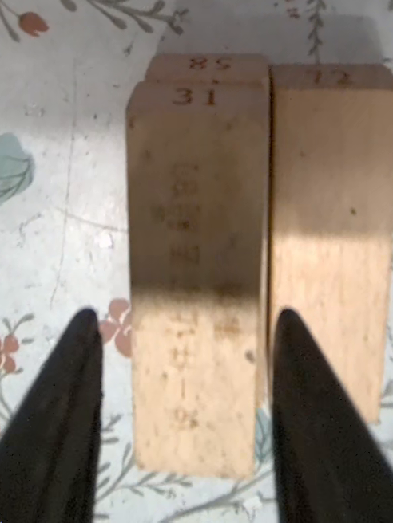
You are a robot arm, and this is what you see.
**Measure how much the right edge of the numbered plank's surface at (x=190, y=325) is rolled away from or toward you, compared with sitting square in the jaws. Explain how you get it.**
Normal (right, down, forward): (-0.11, 0.58, -0.80)
Line between the fingertips: (1.00, -0.01, 0.02)
Result: 8° toward me

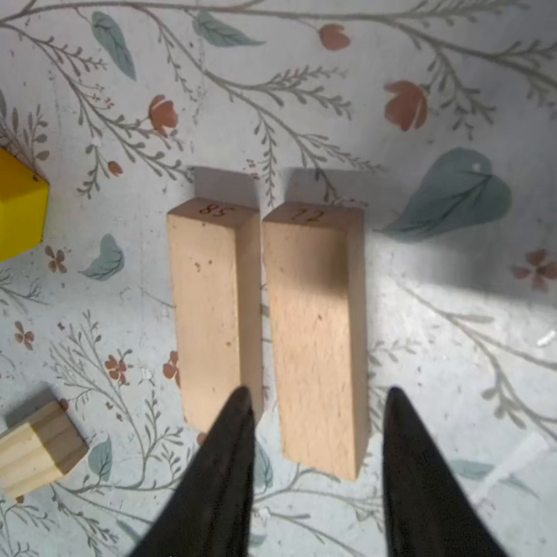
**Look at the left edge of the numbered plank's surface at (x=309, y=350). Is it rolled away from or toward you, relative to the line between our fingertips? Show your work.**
Normal (right, down, forward): (-0.44, 0.46, -0.77)
Line between the fingertips: (1.00, 0.01, -0.08)
Result: Away from me

